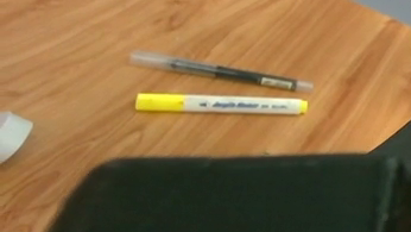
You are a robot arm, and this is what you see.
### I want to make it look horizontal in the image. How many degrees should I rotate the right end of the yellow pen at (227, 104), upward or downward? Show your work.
Ends: right (307, 107); left (135, 101)
Result: Turn it upward by 2°

